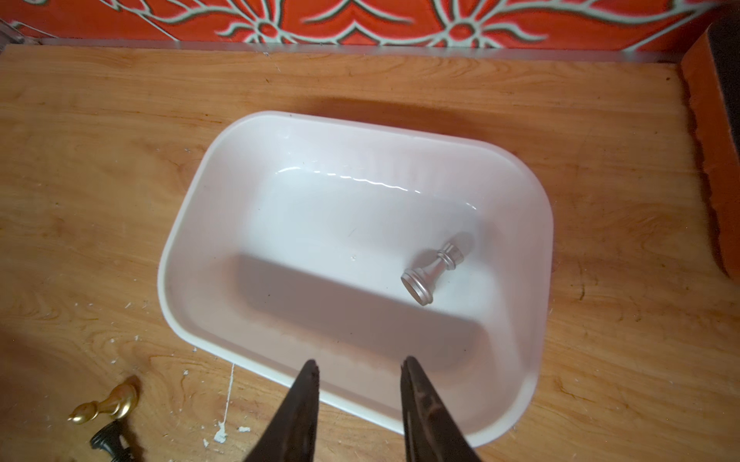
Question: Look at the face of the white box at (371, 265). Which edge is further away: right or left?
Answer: the left edge

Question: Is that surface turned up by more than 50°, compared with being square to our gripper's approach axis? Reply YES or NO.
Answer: NO

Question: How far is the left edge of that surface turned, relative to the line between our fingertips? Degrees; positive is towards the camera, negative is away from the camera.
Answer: -11

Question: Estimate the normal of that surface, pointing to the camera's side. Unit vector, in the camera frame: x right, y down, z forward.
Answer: (-0.16, -0.22, -0.96)

